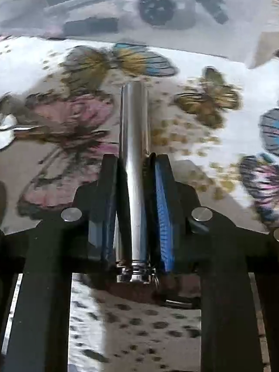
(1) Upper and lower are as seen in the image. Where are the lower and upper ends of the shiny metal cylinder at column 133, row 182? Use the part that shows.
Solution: column 130, row 282 and column 136, row 81
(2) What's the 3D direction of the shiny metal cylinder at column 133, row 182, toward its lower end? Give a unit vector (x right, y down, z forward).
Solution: x=-0.01, y=0.89, z=-0.46
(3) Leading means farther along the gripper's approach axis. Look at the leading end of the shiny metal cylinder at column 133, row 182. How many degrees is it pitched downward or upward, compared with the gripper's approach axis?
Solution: 29 degrees upward.
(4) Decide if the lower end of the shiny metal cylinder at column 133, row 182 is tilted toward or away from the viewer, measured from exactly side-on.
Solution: Toward the viewer.
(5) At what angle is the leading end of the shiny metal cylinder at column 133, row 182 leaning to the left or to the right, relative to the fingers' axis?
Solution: 2 degrees to the right.
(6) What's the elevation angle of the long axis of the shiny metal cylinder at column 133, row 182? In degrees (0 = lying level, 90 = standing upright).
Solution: 4 degrees.
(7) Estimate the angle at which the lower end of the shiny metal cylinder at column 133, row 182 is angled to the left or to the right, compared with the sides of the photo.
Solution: 2 degrees to the left.
